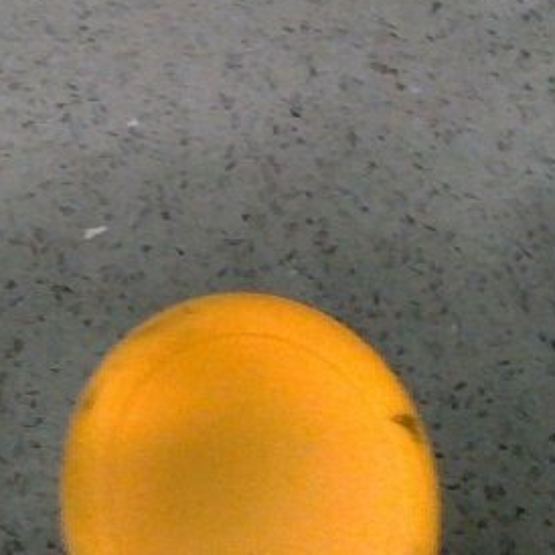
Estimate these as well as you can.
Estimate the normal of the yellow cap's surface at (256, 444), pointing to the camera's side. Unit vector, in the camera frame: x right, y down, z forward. [0.11, -0.26, -0.96]
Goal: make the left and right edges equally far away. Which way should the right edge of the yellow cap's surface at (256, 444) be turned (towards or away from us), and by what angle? turn it towards us by 5°
